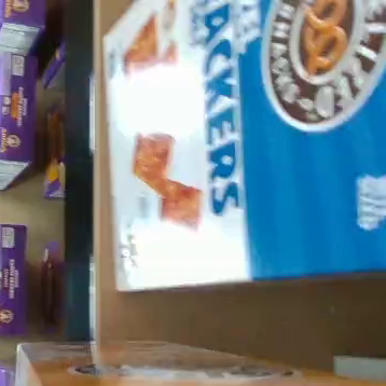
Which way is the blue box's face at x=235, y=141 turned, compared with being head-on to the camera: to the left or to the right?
to the left
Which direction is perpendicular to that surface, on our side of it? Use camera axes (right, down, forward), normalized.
(-0.88, -0.03, -0.47)
